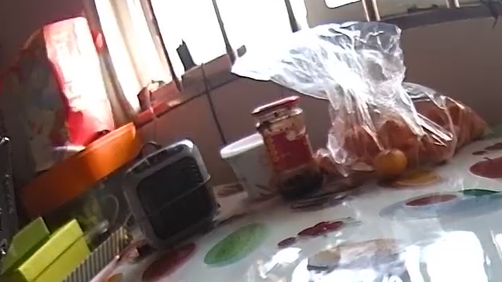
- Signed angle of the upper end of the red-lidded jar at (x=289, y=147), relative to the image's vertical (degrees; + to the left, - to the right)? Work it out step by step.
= Ends: upper (x=276, y=100); lower (x=302, y=195)
Result: 15
